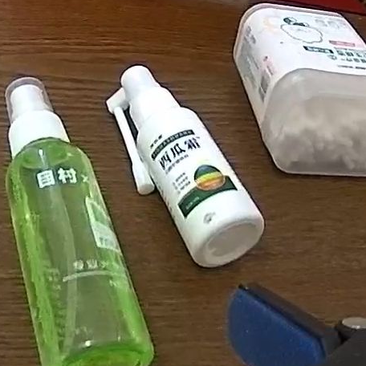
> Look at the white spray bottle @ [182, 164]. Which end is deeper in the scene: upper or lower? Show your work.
Ends: lower [242, 255]; upper [120, 75]
Axis, upper to lower (right, down, forward): x=0.43, y=0.64, z=-0.64
Result: upper
